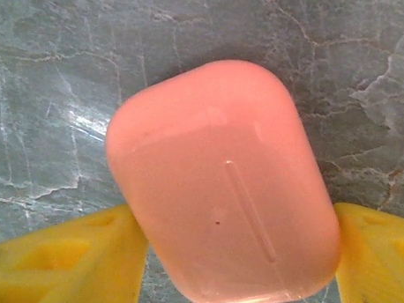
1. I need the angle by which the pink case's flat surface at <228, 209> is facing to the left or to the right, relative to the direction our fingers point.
Left by 5°.
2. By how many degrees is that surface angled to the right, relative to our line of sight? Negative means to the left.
-8
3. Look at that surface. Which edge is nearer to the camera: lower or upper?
Upper.
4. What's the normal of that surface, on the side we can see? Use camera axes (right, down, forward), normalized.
x=-0.18, y=0.47, z=-0.87
